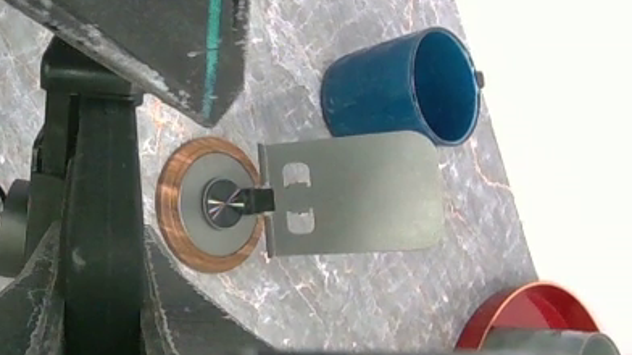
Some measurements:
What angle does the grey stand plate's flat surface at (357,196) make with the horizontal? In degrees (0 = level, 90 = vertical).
54 degrees
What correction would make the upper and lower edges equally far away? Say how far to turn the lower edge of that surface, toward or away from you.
Turn it away from me by 1 degree
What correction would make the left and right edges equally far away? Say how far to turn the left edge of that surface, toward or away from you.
Turn it toward me by 2 degrees
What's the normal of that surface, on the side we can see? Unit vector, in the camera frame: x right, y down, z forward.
(-0.09, -0.04, -0.99)
